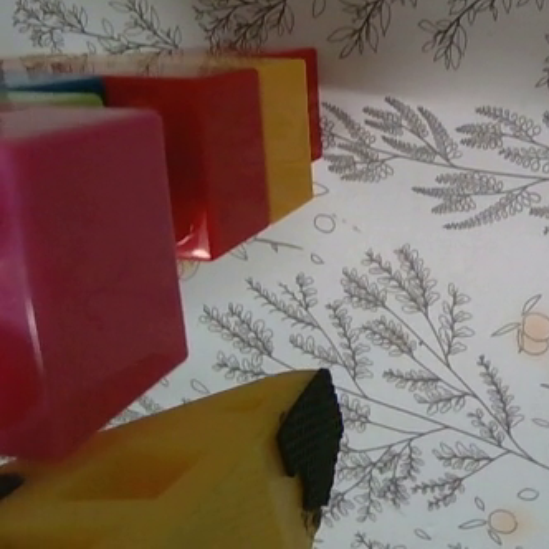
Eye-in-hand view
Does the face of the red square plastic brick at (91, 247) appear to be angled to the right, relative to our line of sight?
Yes
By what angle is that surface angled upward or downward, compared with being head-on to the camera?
3° up
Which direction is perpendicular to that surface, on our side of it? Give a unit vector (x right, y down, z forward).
[0.89, -0.03, -0.46]
